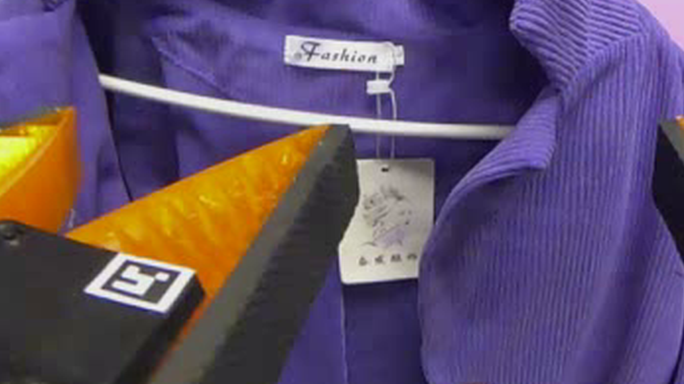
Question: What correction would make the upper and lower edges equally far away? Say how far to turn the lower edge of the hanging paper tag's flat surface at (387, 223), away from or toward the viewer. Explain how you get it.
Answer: Normal (right, down, forward): x=0.12, y=0.50, z=-0.86
Result: Turn it toward the viewer by 34 degrees.

